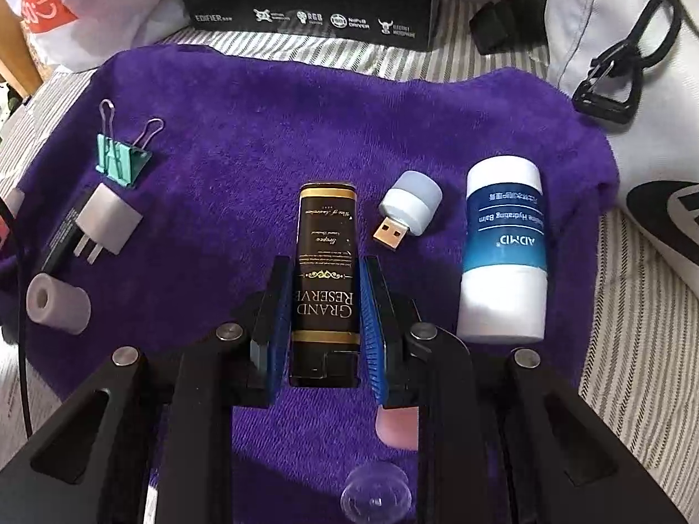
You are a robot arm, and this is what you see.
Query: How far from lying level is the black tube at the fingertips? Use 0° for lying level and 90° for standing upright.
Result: 5 degrees.
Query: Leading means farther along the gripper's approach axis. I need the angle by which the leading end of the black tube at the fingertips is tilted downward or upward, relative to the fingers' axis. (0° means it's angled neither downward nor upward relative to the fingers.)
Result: 49 degrees upward.
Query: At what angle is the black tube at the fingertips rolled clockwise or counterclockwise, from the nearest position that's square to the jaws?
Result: 4 degrees clockwise.
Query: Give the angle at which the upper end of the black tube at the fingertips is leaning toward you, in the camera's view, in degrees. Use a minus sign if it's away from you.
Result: -10
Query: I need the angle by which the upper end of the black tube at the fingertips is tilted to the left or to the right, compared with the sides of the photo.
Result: 3 degrees to the right.
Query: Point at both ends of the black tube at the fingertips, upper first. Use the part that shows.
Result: (331, 182) and (321, 388)
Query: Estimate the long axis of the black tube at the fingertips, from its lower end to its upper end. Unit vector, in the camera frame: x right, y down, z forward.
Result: (0.03, -0.97, 0.22)
